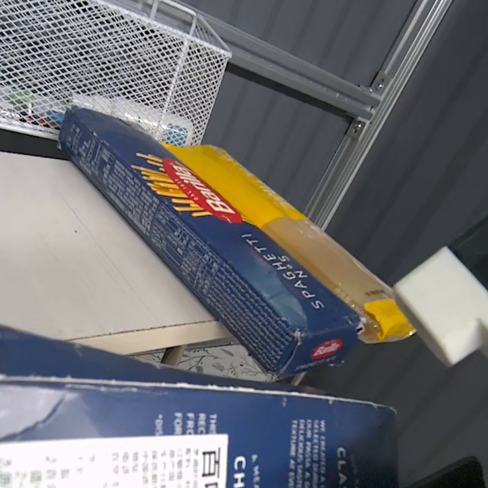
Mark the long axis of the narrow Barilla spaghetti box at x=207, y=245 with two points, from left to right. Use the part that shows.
x=69, y=109 and x=334, y=370
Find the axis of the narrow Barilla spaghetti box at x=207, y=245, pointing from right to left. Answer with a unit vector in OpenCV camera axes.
x=-0.64, y=-0.55, z=0.54
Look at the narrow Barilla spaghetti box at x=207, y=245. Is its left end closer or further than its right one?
Further
